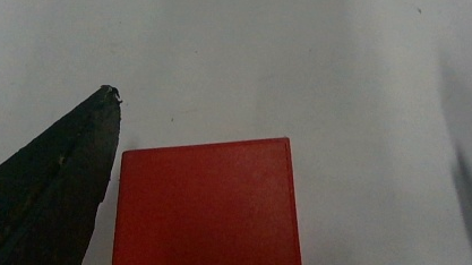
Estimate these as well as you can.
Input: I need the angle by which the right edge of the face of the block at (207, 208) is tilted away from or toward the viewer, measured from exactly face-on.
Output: 11 degrees toward.
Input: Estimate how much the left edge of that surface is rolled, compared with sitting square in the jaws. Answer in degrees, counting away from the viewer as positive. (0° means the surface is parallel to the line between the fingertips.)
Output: 5
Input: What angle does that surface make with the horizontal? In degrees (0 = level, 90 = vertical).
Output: 4 degrees.
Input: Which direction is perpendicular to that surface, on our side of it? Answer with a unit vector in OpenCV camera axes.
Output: (-0.14, -0.23, -0.96)
